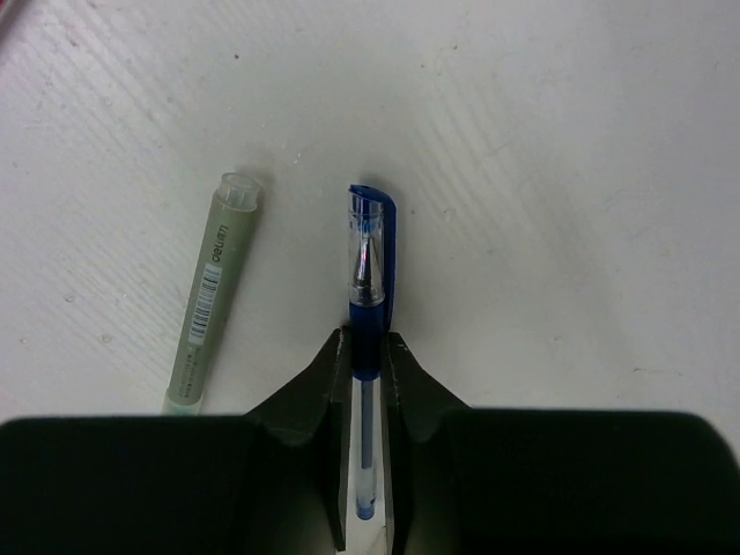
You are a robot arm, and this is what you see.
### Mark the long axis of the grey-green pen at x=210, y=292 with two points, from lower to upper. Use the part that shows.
x=178, y=415 and x=242, y=175

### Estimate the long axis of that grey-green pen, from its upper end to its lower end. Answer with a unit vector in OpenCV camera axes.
[-0.37, 0.81, 0.45]

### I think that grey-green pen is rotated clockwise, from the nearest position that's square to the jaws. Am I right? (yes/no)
Yes

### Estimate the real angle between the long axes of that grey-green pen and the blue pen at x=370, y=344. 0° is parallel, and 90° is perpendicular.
20 degrees

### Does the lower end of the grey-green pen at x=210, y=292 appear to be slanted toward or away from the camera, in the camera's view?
Away

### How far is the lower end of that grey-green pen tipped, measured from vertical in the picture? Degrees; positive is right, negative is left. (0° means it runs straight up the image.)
-15

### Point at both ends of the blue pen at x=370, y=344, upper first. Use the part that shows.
x=376, y=185 and x=362, y=519

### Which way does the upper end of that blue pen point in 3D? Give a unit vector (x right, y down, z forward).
[0.03, -0.85, -0.53]

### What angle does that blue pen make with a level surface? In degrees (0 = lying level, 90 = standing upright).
0 degrees

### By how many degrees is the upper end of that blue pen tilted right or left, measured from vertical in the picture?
2 degrees right

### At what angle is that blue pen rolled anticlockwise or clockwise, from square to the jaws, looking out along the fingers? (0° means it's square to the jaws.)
3 degrees clockwise

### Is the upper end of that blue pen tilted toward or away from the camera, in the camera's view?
Toward

